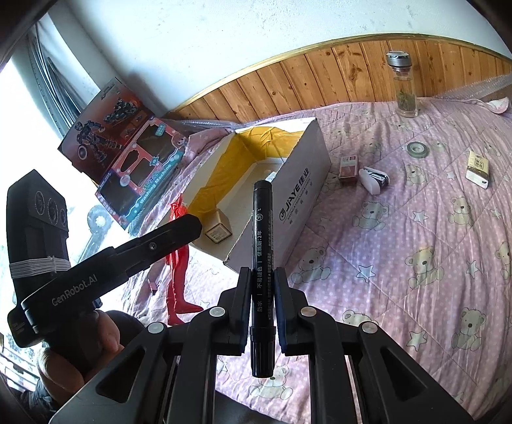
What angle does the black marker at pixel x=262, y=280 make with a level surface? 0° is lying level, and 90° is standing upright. 13 degrees
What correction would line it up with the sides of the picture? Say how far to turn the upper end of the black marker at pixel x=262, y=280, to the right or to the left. 0 degrees
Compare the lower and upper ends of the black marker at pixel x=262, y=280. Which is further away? upper
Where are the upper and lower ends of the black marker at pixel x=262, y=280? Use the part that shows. x=262, y=180 and x=262, y=378
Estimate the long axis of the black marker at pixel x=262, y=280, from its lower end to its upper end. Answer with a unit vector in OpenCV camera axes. x=0.01, y=-0.89, z=0.46
